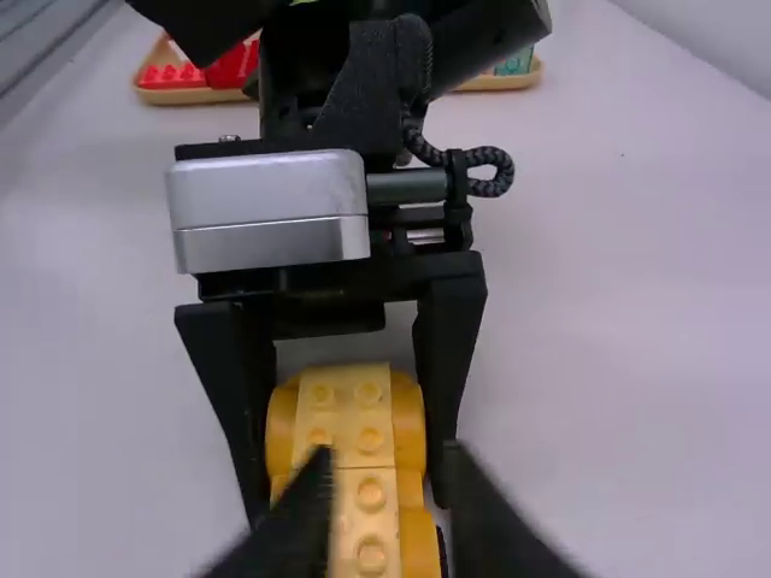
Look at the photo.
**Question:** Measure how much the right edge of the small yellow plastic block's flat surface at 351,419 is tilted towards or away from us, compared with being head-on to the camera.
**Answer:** 5° towards us

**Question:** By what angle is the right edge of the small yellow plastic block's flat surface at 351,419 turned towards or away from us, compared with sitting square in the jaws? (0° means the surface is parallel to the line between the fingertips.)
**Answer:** 0°

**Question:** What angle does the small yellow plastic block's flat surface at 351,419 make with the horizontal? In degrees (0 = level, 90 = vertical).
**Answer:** 2°

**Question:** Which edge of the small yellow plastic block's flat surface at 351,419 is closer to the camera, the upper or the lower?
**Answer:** the lower edge

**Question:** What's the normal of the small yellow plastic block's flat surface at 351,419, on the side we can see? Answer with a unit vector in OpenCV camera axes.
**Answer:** x=-0.02, y=-0.69, z=-0.73

